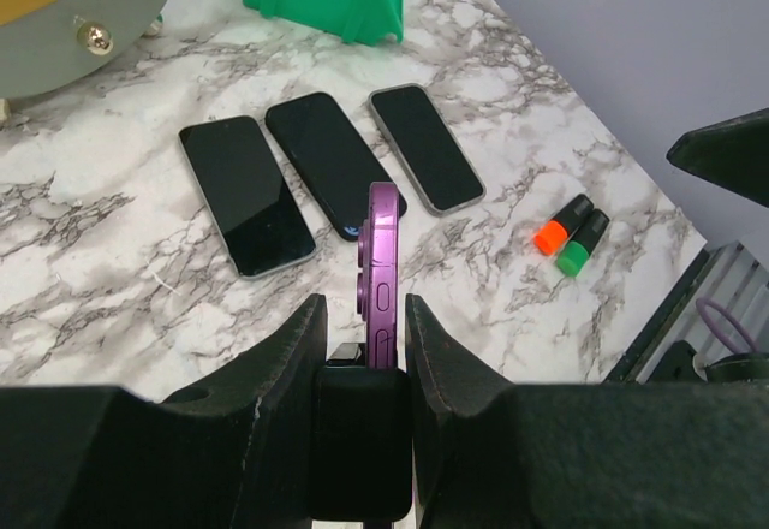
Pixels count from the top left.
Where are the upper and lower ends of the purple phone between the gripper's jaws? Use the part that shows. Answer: (383, 183) and (378, 367)
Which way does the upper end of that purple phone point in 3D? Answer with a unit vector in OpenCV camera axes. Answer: [0.03, -0.99, 0.15]
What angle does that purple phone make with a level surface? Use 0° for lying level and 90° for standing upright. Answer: 14 degrees
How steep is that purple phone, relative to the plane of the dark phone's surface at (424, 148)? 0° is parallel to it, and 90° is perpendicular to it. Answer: 14 degrees
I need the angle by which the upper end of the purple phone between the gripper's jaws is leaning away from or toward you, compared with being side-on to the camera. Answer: Away by 8 degrees
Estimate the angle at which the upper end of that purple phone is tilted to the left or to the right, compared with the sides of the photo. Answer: Right by 2 degrees
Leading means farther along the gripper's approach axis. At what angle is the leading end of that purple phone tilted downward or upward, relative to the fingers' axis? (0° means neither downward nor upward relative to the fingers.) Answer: Up by 29 degrees
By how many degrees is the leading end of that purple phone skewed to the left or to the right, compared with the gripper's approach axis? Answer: Right by 2 degrees
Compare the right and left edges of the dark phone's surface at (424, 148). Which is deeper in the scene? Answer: Right
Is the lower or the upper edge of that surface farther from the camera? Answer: Upper
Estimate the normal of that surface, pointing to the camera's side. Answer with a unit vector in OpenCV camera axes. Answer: [0.35, -0.36, -0.86]
